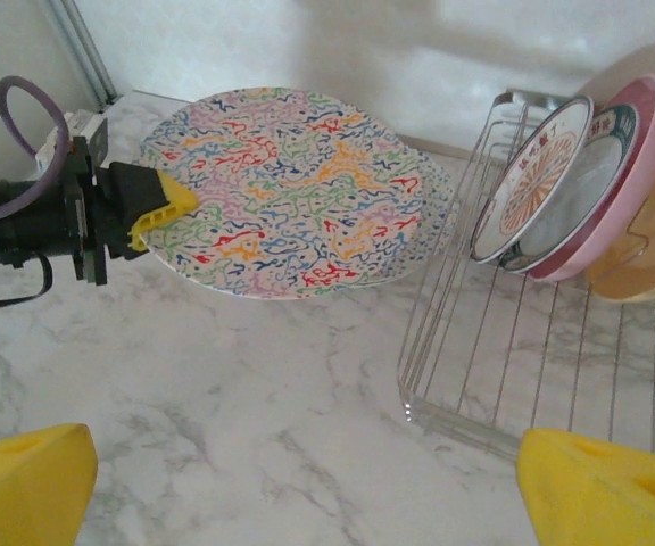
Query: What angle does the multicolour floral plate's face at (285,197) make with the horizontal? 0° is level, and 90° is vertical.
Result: 9 deg.
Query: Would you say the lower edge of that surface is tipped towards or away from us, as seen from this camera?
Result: Towards us.
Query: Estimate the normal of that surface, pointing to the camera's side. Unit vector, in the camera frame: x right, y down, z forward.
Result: (0.09, -0.57, -0.81)
